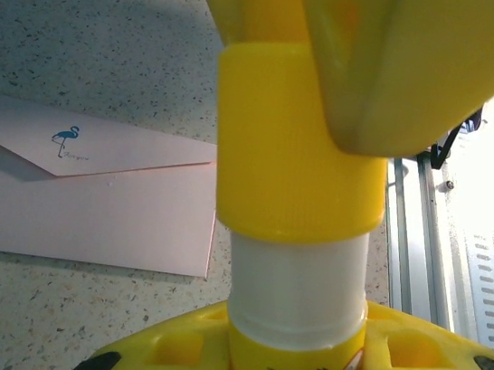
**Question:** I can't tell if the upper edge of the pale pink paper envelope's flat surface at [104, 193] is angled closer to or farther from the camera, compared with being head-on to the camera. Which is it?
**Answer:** farther

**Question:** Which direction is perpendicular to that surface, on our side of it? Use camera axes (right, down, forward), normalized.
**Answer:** (0.26, -0.38, -0.89)

